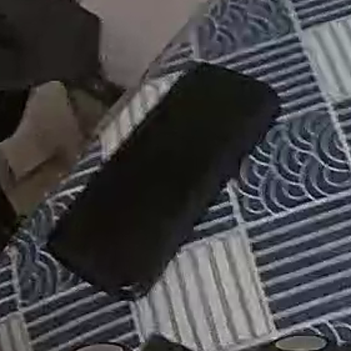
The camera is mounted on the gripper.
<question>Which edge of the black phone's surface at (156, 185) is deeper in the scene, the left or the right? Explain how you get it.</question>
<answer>Normal (right, down, forward): (-0.31, -0.64, -0.70)
Result: the left edge</answer>
